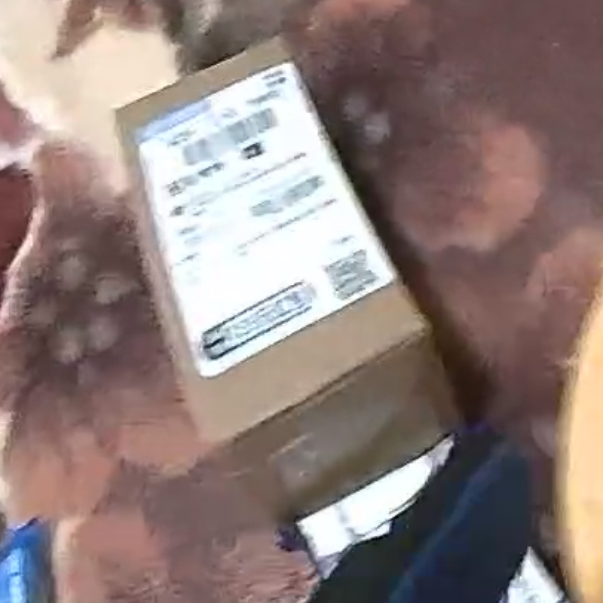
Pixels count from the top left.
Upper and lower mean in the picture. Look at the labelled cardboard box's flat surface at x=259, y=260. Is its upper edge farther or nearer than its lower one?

Farther

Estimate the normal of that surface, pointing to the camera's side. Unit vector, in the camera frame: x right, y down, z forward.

[-0.28, -0.56, -0.78]

